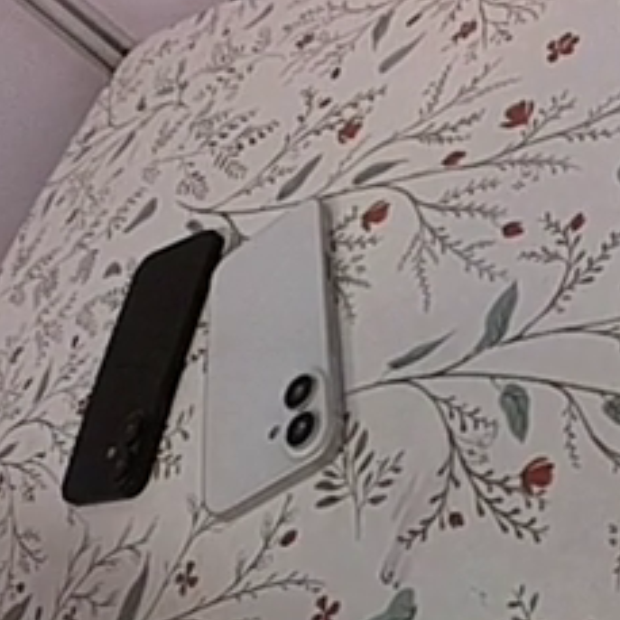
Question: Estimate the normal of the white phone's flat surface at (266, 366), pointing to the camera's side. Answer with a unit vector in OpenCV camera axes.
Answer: x=-0.67, y=-0.50, z=-0.55

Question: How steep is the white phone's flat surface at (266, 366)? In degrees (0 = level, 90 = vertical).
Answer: 1°.

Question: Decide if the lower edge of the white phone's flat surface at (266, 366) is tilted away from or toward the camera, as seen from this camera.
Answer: Toward the camera.

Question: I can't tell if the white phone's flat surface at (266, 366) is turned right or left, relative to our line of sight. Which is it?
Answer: Left.

